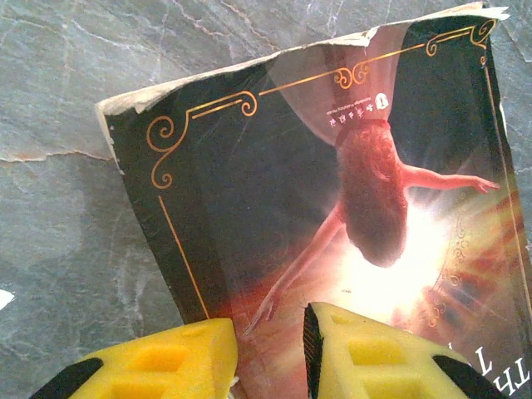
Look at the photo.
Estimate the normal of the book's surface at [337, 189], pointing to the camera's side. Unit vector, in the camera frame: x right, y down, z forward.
[0.39, 0.08, -0.92]
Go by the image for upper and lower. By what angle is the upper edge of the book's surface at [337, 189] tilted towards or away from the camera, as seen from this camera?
towards by 4 degrees
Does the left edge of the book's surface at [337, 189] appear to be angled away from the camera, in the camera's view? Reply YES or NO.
NO
